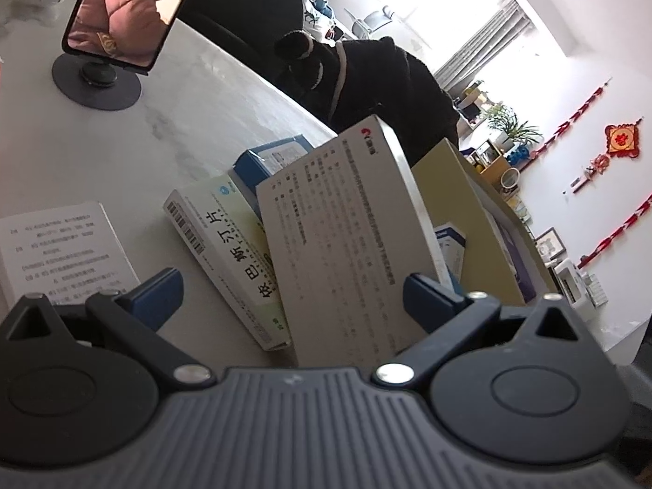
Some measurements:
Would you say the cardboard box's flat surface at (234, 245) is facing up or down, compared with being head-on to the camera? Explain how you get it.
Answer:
Normal (right, down, forward): x=0.66, y=-0.52, z=-0.55
Result: Up
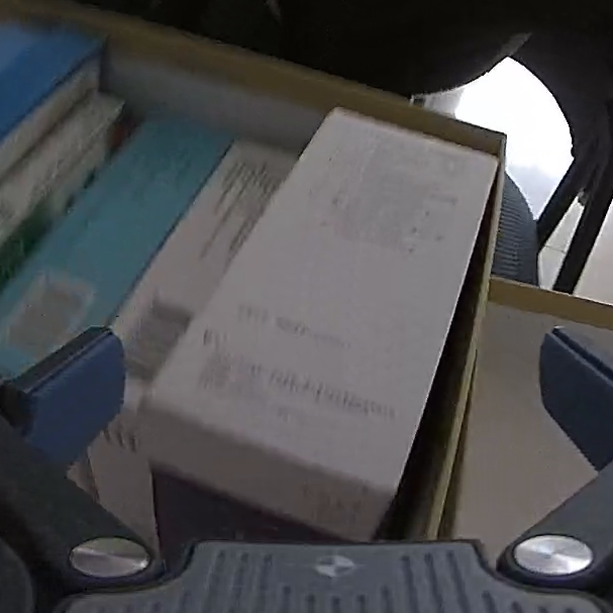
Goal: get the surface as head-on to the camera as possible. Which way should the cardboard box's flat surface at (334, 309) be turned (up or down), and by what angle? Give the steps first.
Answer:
Normal (right, down, forward): x=0.11, y=-0.65, z=-0.76
Result: Turn it down by 41°
